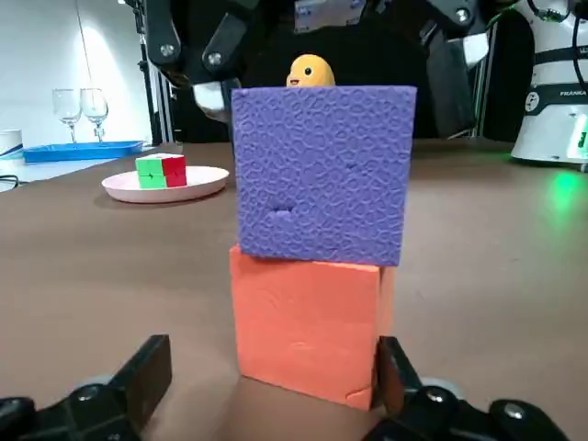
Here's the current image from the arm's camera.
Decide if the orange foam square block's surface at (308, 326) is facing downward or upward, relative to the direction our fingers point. Downward.
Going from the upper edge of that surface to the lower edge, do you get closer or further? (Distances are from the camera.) Further.
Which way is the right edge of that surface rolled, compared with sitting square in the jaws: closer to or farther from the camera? Closer to the camera.
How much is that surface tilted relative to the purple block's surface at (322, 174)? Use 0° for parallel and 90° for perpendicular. 9 deg.
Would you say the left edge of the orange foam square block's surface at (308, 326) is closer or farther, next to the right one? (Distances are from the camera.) Farther.
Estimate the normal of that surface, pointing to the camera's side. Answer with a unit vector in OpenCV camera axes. [-0.32, 0.31, -0.90]
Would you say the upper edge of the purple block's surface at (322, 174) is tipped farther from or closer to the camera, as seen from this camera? Closer to the camera.
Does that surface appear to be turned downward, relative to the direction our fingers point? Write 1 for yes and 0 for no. 1
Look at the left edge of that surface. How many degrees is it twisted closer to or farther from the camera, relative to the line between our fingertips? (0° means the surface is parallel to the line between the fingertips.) 8 deg farther from the camera.
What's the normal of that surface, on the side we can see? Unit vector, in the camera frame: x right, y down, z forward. [-0.16, 0.32, -0.93]
